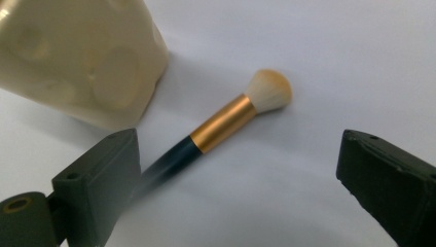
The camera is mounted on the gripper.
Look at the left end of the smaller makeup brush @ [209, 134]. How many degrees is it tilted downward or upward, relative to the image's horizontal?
down by 37°
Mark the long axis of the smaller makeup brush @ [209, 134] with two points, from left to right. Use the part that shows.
[129, 193] and [285, 77]
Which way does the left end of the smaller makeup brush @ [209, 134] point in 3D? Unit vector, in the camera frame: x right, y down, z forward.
(-0.80, 0.60, 0.01)
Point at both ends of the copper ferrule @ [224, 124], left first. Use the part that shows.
[196, 145] and [251, 103]
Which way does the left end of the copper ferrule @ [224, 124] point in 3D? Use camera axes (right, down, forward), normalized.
(-0.79, 0.61, 0.03)
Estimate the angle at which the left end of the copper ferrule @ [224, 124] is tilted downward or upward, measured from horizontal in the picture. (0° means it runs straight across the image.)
down by 38°
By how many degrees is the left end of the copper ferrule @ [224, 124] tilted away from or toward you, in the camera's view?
away by 1°
